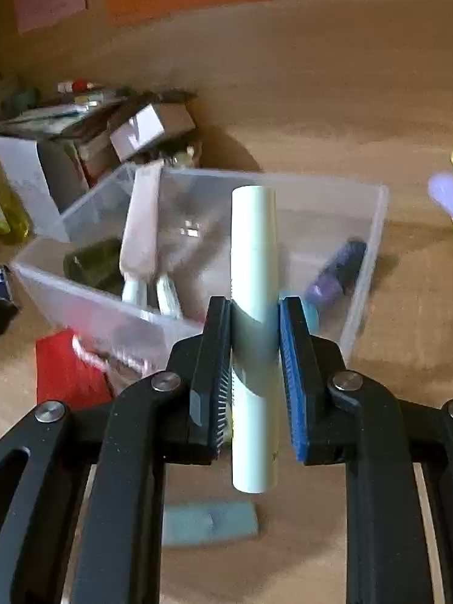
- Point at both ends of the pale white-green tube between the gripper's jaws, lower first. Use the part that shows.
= (255, 493) and (255, 186)
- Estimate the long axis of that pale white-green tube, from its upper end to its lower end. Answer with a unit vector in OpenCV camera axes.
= [-0.01, 1.00, 0.00]
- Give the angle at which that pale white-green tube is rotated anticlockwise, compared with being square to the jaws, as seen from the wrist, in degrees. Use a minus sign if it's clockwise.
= 0
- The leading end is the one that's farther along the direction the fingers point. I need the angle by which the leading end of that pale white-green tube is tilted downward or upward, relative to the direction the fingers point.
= Upward by 62°
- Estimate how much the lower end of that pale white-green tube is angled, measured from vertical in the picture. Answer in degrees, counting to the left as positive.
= 0
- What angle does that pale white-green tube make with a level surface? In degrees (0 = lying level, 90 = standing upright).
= 41°
